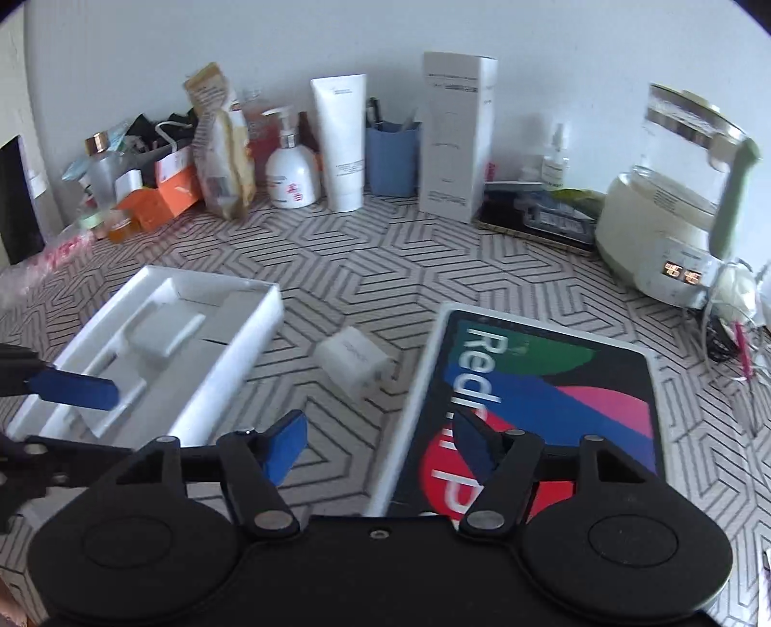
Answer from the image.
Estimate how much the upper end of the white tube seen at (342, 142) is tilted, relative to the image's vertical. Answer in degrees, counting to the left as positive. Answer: 1
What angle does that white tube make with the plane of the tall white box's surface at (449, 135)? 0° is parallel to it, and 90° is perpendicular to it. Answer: 5°
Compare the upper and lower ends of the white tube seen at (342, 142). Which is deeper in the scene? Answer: the lower end
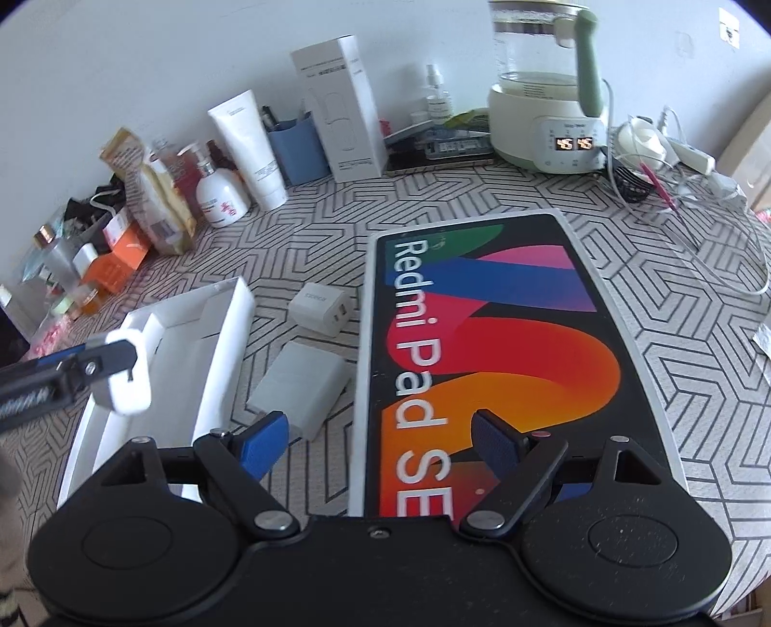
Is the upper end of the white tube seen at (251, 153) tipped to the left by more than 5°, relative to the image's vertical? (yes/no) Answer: yes
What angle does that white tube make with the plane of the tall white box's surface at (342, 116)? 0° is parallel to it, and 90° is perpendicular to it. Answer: 4°
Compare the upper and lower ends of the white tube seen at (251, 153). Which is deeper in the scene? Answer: the lower end
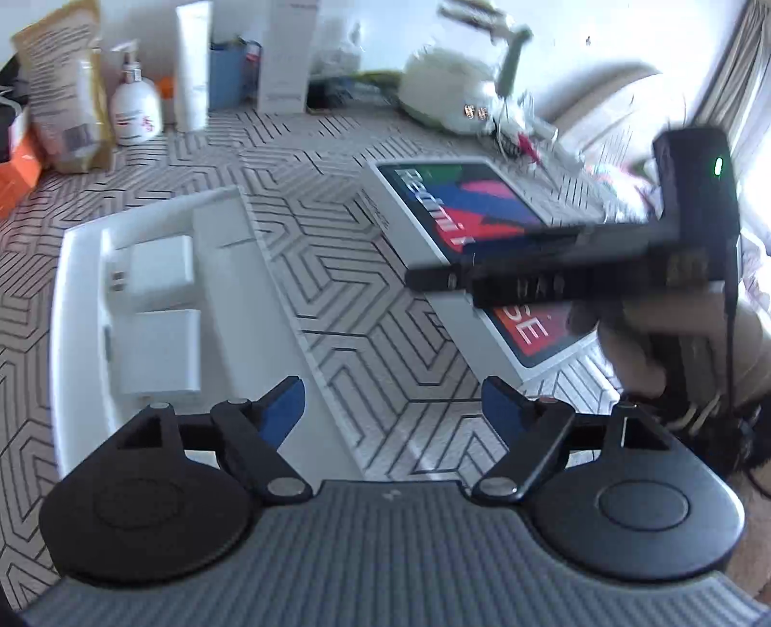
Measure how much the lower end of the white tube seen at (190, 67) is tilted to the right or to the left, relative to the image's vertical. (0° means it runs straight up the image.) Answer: 1° to the left
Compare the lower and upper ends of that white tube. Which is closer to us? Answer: the upper end
